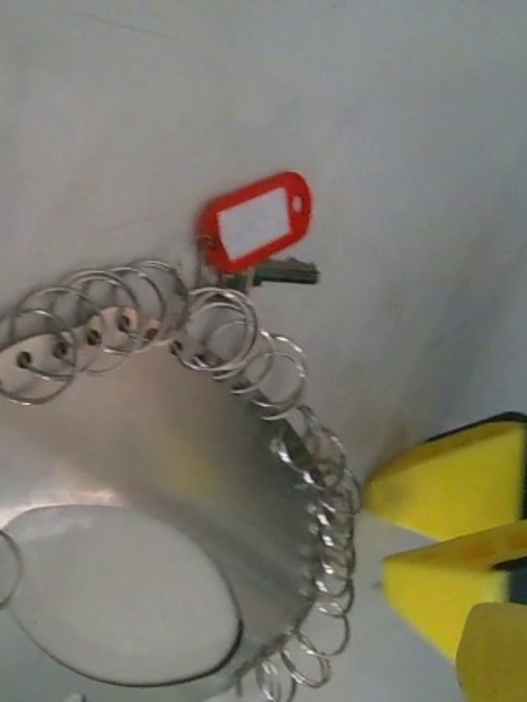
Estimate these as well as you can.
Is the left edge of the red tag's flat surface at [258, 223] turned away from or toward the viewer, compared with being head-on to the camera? toward the viewer
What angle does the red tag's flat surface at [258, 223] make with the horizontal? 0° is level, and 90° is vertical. 2 degrees
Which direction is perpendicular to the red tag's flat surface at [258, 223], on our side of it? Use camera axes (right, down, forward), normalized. x=0.74, y=0.16, z=-0.65
